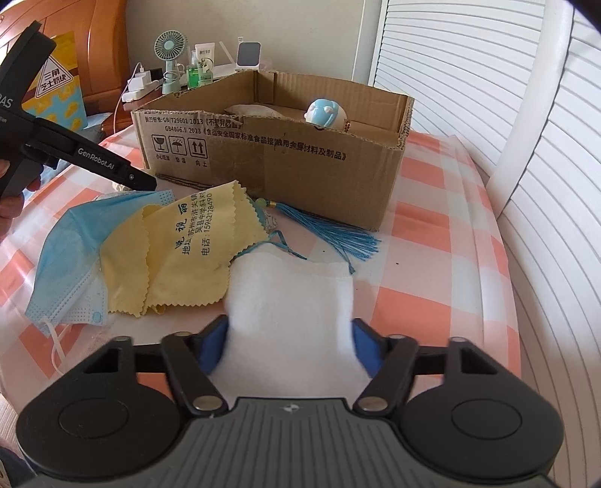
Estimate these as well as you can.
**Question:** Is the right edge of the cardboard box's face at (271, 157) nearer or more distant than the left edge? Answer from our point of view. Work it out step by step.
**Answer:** Normal (right, down, forward): (-0.36, 0.64, -0.68)
Result: nearer

